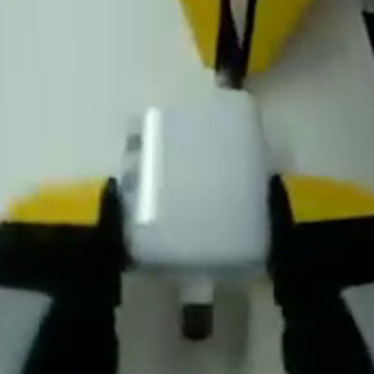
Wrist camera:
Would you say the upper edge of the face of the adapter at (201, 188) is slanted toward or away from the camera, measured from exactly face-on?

away

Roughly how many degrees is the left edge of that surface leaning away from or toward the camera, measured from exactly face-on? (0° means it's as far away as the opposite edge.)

toward by 3 deg

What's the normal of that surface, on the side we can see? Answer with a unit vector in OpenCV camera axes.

x=0.02, y=-0.48, z=-0.88

